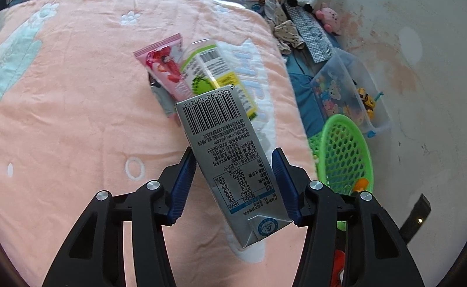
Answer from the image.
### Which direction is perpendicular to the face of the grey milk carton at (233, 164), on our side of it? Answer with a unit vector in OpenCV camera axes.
(0.22, -0.04, -0.97)

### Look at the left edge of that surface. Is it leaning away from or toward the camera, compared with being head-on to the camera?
Toward the camera.

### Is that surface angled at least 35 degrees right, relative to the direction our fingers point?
Nope.

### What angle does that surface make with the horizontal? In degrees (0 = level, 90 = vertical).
17 degrees.

